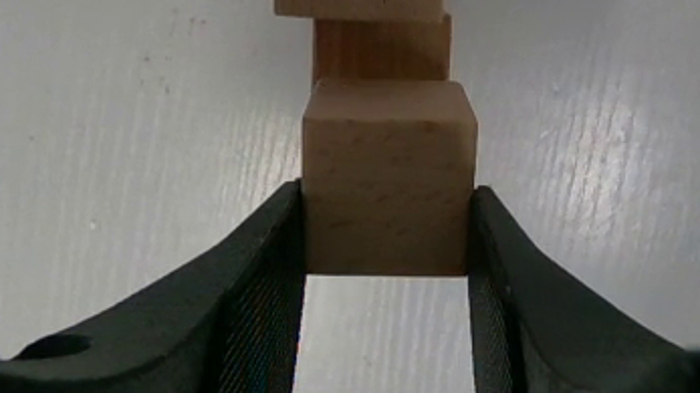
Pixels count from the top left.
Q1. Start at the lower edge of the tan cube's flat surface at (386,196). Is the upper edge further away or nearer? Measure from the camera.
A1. nearer

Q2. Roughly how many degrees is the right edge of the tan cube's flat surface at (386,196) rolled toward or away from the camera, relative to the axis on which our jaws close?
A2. away by 3 degrees

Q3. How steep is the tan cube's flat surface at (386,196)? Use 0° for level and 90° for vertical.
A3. 1 degree

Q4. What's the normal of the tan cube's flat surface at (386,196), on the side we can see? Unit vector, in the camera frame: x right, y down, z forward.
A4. [-0.04, 0.30, -0.95]

